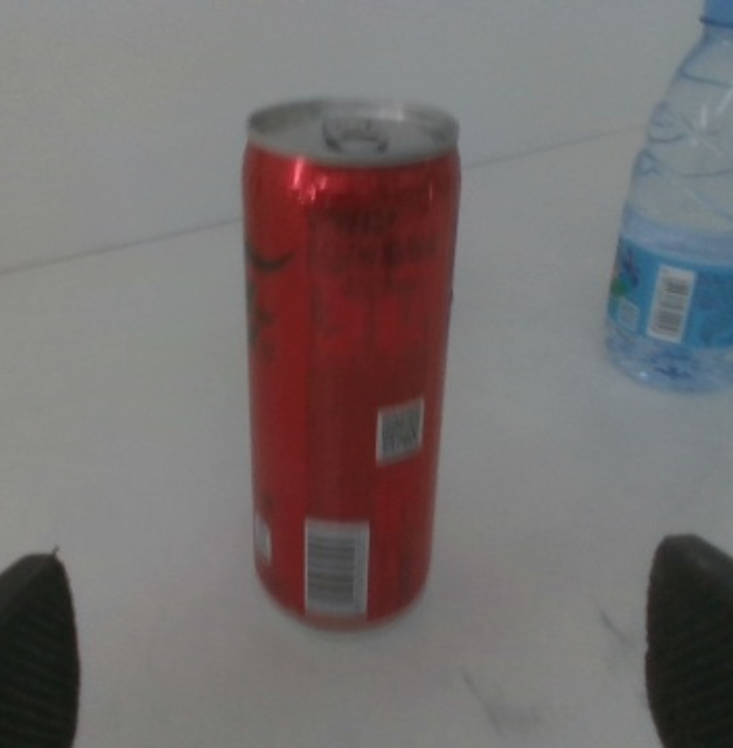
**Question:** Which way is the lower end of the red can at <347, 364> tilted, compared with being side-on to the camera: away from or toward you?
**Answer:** away

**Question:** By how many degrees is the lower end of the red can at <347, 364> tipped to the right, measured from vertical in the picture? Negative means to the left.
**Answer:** 0

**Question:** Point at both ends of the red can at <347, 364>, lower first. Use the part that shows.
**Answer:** <345, 626> and <349, 100>

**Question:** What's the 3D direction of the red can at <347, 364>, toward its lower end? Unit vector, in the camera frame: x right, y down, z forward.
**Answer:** (-0.02, 0.85, 0.53)

